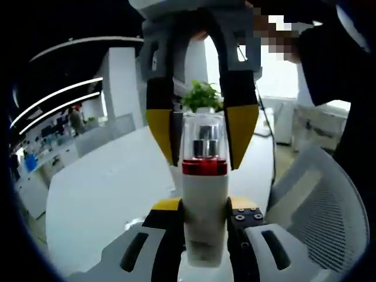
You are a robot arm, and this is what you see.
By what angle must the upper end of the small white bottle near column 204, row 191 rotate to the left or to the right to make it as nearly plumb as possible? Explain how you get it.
Ends: upper column 202, row 113; lower column 206, row 267
Axis, lower to upper (right, down, forward): (-0.02, -0.99, 0.12)
Up: (-0.15, -0.92, -0.36)
Result: Turn it 7 degrees left.
